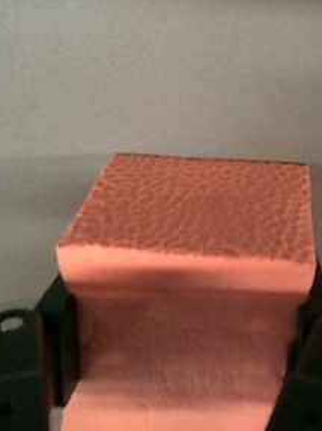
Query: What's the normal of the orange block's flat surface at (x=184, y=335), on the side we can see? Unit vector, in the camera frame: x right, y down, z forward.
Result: (-0.15, 0.51, -0.85)
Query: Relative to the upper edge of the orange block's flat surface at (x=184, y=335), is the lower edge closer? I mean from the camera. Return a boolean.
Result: false
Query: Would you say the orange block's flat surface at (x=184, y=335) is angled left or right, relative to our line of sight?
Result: left
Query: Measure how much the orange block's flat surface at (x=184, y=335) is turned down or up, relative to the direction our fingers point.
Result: down by 12 degrees
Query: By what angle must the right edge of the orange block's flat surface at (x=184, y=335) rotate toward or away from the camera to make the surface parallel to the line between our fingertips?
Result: turn it away from the camera by 2 degrees
